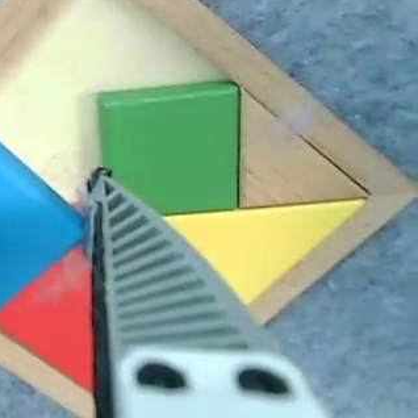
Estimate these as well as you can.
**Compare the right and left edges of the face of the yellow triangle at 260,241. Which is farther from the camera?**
right

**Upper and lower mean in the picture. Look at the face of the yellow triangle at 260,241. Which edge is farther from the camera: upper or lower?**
lower

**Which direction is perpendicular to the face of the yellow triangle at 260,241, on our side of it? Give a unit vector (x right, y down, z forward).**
x=0.23, y=0.50, z=-0.84

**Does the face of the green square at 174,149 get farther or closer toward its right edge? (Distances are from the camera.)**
farther

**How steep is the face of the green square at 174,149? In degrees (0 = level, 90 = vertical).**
1 deg

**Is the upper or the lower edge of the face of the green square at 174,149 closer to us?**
upper

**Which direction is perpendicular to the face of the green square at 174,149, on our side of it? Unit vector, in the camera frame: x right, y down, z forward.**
x=0.26, y=0.47, z=-0.84

